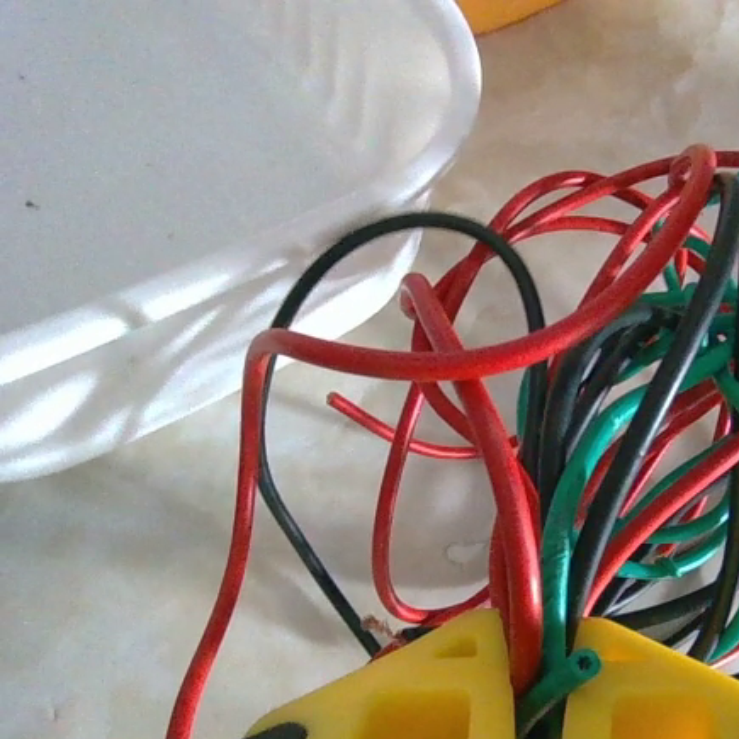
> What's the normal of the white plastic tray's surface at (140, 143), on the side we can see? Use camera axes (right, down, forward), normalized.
[-0.02, -0.45, -0.89]
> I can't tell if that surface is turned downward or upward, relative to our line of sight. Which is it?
Up
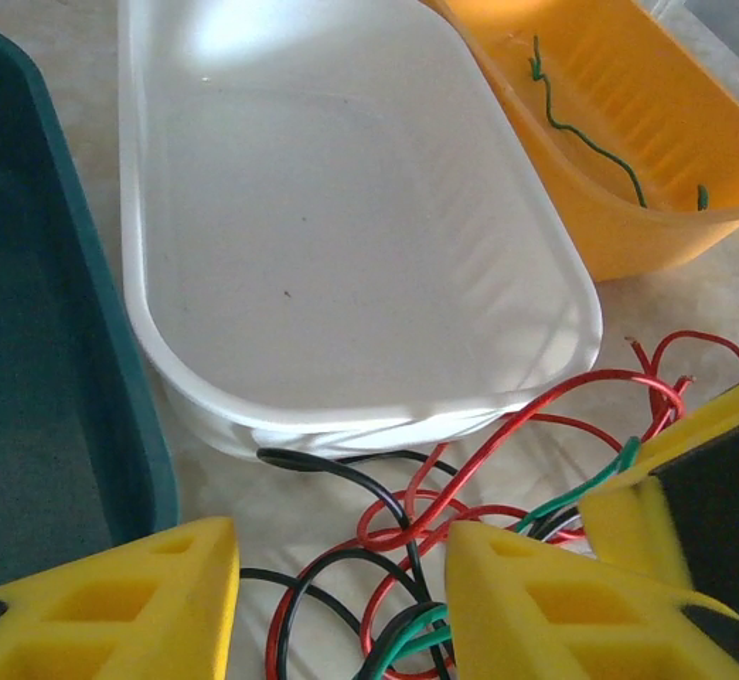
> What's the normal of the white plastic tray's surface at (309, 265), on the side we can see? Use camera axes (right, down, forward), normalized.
[0.28, -0.51, -0.81]
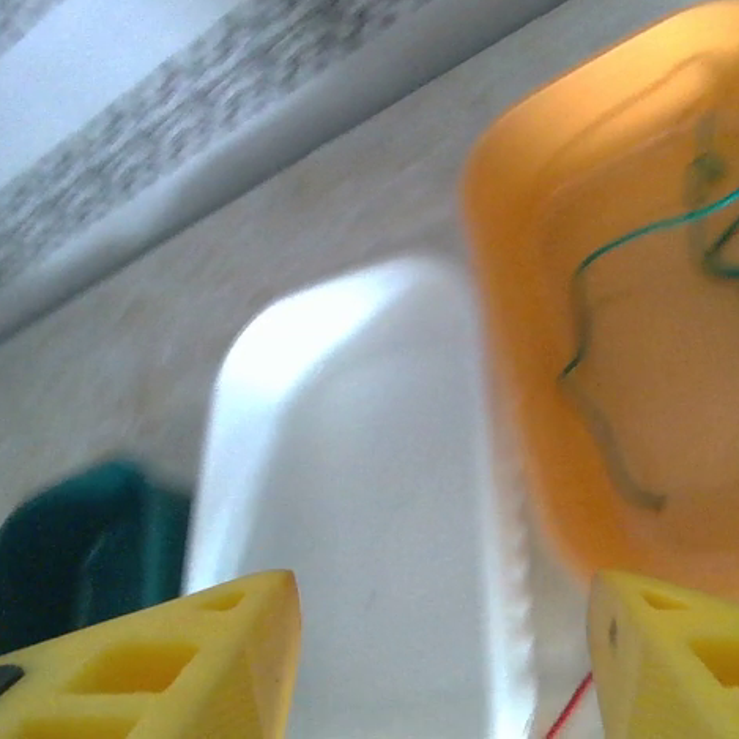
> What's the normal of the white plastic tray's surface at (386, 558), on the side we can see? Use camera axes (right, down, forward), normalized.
[-0.58, -0.34, -0.75]
